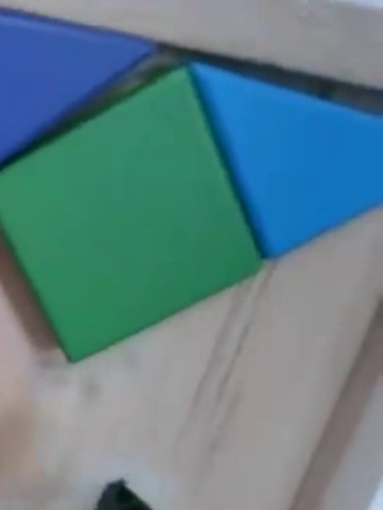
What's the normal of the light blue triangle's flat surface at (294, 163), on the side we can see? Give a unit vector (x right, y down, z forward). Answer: x=0.32, y=0.24, z=-0.92
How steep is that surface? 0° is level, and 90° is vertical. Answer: 2°
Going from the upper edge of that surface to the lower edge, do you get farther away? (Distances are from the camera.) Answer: Yes
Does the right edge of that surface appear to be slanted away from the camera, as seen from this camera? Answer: Yes
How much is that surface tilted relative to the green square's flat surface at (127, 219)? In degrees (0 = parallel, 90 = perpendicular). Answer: 2°
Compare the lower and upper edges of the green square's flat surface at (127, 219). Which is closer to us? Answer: Upper
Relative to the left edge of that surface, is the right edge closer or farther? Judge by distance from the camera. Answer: Farther
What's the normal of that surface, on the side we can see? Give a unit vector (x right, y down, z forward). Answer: x=0.33, y=0.26, z=-0.91
